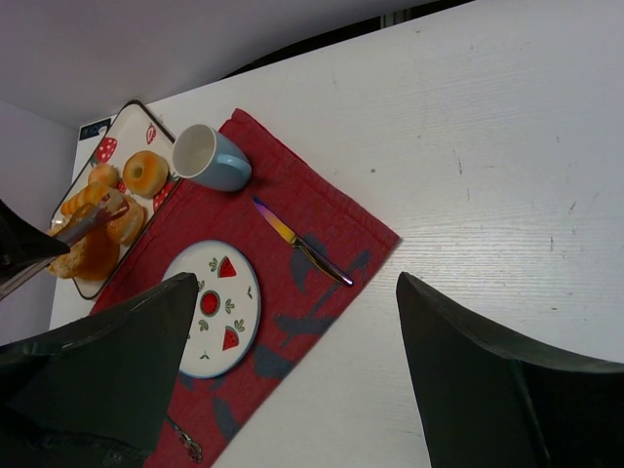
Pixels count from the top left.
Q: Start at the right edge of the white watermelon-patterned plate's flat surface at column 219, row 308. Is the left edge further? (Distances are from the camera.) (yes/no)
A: yes
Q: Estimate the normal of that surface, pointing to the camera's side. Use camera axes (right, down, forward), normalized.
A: [-0.47, -0.19, -0.87]
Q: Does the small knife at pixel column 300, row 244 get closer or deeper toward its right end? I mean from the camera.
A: closer
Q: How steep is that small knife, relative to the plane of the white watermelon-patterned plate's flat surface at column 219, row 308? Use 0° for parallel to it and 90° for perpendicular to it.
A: 1°
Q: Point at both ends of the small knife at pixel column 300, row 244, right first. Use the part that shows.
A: column 351, row 286 and column 249, row 201
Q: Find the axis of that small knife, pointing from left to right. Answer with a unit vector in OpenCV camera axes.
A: [0.69, 0.56, -0.47]
